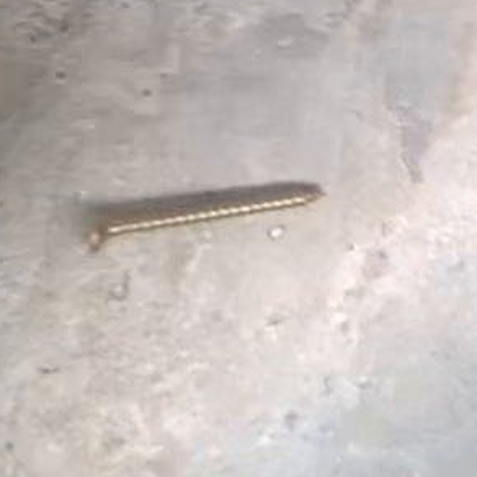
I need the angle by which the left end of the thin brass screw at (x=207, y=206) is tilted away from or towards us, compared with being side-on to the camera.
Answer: Towards by 7°
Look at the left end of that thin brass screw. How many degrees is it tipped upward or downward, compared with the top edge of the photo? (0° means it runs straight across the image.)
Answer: Down by 8°
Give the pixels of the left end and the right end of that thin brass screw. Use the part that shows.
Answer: (x=89, y=223) and (x=322, y=190)
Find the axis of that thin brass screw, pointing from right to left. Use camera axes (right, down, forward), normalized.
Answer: x=-0.98, y=0.12, z=-0.14
